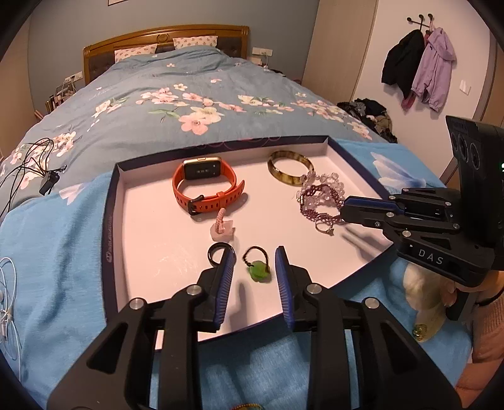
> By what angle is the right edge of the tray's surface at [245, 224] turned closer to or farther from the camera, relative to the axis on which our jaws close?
Farther from the camera by 7°.
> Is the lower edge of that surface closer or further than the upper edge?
Closer.
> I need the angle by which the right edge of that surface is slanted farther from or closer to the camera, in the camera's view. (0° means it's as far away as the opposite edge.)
Farther from the camera by 7°.
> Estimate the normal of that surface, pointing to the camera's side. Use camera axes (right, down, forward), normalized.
[0.13, -0.66, -0.74]
